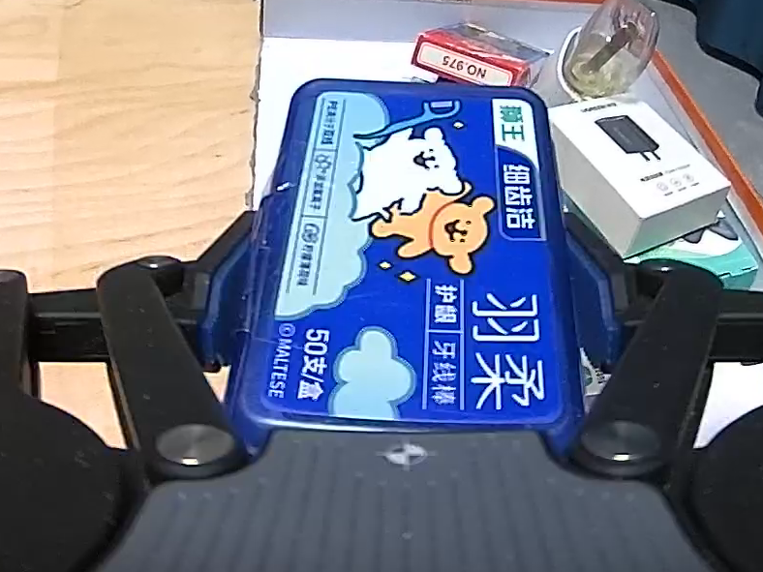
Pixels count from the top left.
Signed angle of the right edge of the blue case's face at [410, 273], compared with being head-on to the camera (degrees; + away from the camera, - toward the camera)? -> -1
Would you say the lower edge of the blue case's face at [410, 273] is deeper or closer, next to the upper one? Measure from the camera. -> closer
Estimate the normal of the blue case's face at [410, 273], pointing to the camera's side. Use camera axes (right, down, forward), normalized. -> [-0.05, -0.57, -0.82]
